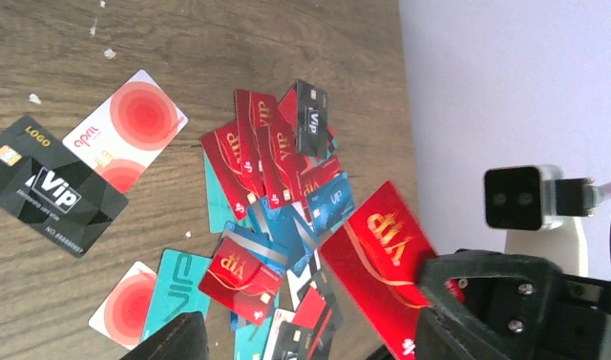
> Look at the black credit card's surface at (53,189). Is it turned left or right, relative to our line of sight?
Right.
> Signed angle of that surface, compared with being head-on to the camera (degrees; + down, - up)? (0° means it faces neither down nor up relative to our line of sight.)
-3
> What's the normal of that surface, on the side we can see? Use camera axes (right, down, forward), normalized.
[0.74, -0.07, -0.67]
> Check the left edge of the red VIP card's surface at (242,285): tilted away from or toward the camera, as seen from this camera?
Toward the camera.
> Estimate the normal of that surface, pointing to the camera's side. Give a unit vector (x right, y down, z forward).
[0.73, -0.05, -0.68]
